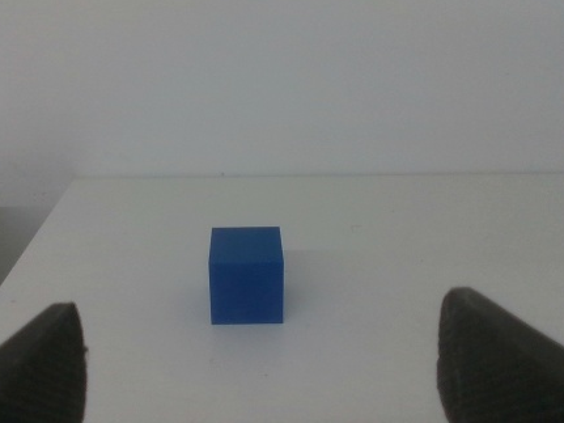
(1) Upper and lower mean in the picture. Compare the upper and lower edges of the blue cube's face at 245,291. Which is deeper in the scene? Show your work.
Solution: Normal (right, down, forward): x=0.06, y=0.51, z=-0.86
Result: The lower edge.
